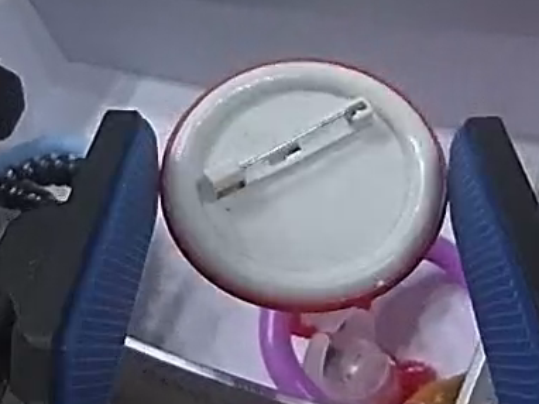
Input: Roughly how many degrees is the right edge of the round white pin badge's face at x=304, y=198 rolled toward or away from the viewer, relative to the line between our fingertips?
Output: toward the viewer by 2 deg
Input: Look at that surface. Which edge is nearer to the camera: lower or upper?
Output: the lower edge
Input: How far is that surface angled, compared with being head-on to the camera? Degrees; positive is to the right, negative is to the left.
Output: -2
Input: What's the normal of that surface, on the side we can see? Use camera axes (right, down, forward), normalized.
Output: [-0.06, -0.32, -0.95]
